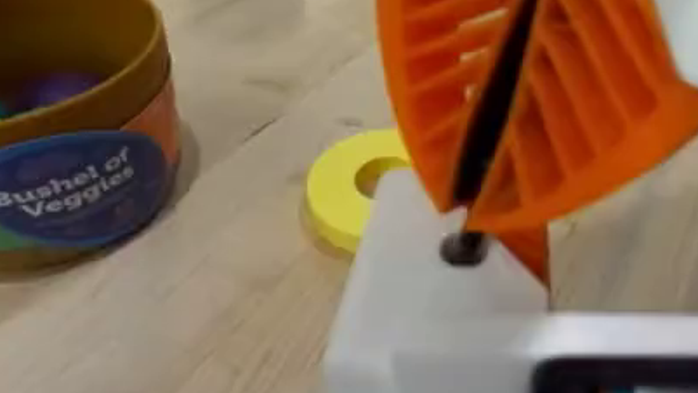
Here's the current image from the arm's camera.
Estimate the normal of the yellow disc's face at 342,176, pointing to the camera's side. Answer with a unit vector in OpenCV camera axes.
x=-0.09, y=-0.70, z=-0.71
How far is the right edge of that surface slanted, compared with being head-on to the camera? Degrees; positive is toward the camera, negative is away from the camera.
7
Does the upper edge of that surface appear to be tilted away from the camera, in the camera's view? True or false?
true
